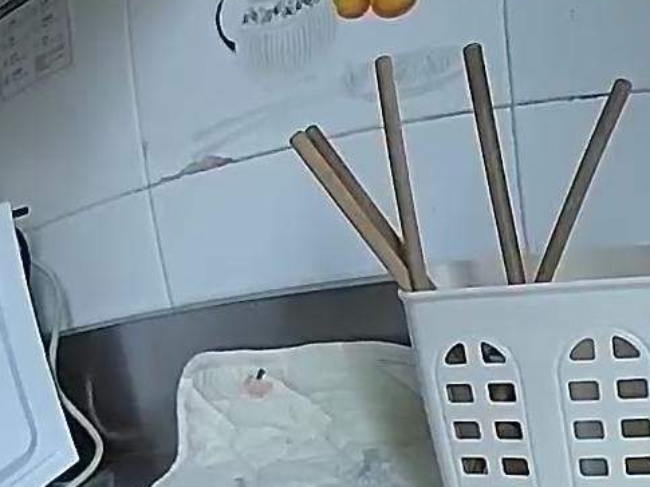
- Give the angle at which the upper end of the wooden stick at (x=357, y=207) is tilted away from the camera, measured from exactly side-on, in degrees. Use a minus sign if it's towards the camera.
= -11
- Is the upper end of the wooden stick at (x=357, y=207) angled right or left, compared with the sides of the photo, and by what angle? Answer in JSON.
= {"direction": "left", "degrees": 36}
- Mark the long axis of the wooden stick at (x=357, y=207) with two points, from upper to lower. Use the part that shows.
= (x=301, y=128) and (x=415, y=286)
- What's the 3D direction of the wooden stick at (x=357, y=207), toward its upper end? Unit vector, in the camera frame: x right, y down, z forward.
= [-0.61, -0.77, -0.19]
